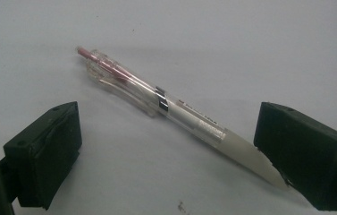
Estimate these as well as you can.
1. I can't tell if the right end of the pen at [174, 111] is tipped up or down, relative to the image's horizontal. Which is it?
down
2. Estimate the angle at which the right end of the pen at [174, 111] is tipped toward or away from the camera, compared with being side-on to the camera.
toward by 6 deg
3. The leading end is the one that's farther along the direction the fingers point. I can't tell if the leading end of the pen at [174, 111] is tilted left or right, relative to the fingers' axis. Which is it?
left
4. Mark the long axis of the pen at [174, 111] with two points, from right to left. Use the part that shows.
[292, 181] and [74, 52]
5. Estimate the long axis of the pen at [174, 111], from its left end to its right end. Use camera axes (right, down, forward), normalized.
x=0.86, y=0.50, z=-0.12
